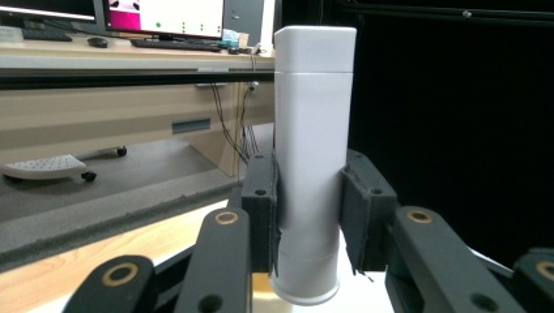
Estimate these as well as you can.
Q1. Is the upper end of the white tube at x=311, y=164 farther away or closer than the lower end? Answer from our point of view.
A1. Closer

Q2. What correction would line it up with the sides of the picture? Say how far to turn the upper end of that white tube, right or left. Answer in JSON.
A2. {"turn": "left", "degrees": 1}

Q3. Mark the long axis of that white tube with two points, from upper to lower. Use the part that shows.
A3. x=313, y=26 and x=308, y=305

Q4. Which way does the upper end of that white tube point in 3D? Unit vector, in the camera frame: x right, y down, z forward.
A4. x=-0.01, y=-0.97, z=-0.25

